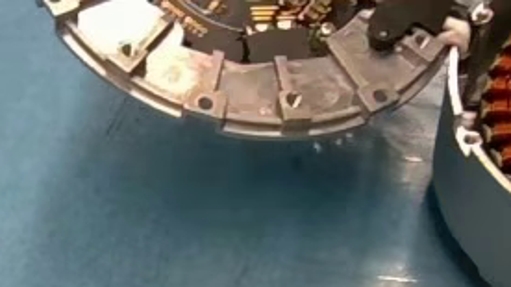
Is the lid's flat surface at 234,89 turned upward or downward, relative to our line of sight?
Up.
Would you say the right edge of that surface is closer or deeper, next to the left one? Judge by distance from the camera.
Deeper.
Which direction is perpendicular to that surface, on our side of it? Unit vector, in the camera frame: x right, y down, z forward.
[0.25, -0.60, -0.76]
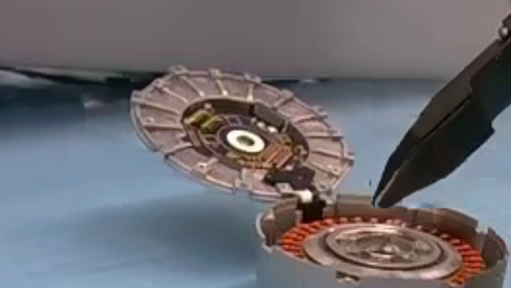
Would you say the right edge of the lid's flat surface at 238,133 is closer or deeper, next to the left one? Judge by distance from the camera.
Deeper.
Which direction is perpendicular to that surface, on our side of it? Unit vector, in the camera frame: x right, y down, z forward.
[0.26, -0.75, -0.61]
